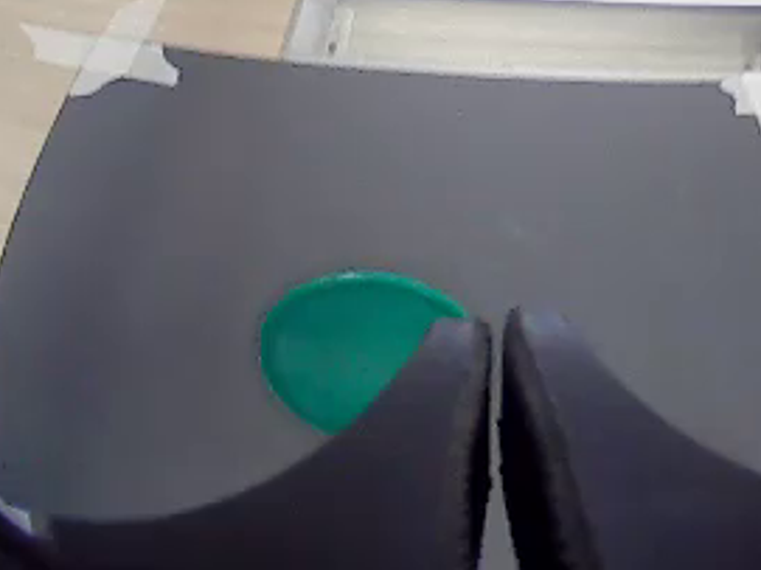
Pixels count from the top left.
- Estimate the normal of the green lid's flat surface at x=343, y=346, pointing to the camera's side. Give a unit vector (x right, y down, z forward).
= (-0.03, -0.53, -0.85)
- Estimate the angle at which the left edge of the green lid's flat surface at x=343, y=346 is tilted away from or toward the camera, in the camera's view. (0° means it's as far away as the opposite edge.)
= Away by 5 degrees
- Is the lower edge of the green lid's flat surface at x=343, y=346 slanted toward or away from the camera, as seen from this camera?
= Toward
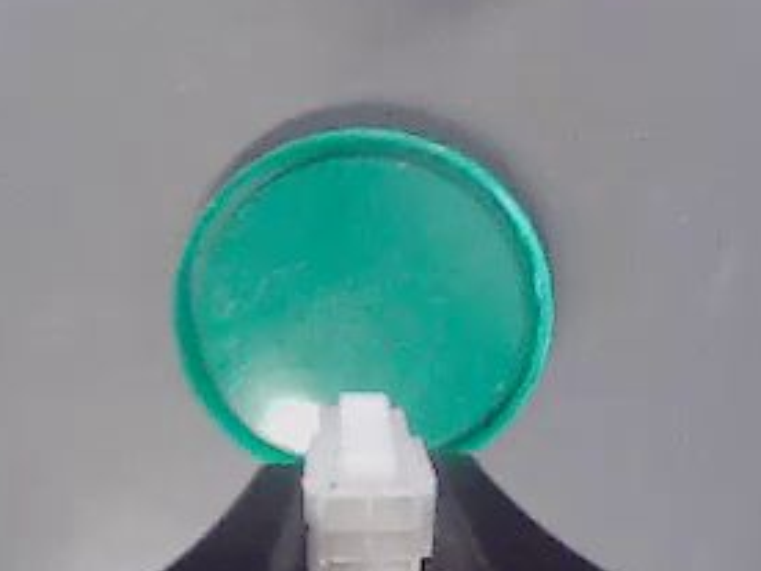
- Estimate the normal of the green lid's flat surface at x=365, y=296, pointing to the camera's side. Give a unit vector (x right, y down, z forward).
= (0.07, 0.18, -0.98)
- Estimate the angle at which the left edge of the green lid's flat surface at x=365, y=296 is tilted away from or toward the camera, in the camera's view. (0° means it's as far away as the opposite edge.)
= Toward by 3 degrees
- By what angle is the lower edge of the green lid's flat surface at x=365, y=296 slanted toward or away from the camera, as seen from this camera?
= Away by 11 degrees
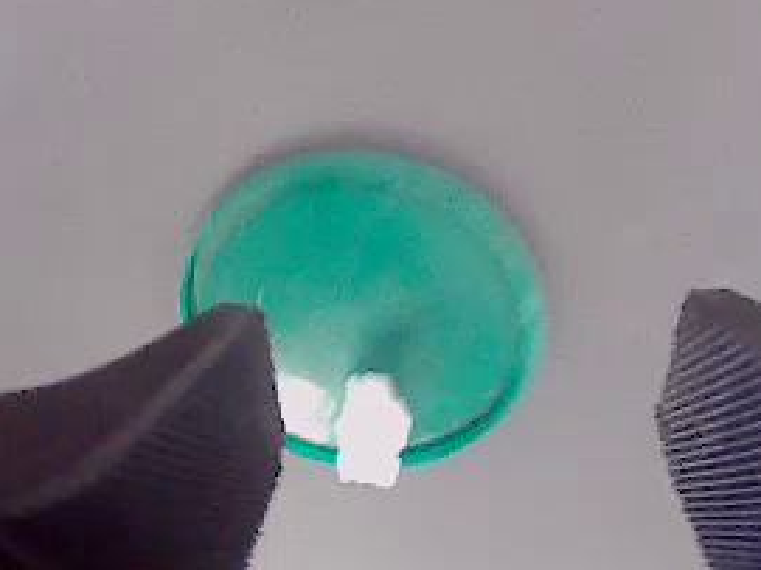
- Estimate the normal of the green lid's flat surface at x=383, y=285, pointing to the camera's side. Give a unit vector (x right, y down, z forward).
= (0.06, 0.27, -0.96)
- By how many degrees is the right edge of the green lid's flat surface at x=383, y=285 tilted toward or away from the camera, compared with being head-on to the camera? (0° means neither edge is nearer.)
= Away by 4 degrees
